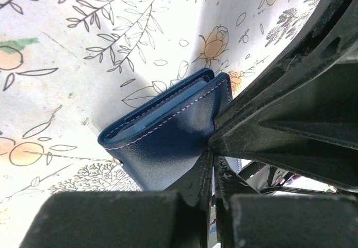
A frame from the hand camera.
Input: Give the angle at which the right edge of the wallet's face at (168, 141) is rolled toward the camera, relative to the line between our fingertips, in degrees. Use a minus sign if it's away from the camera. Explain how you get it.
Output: Normal (right, down, forward): x=0.53, y=0.49, z=-0.69
Line between the fingertips: x=0.99, y=0.00, z=-0.16
Result: -39
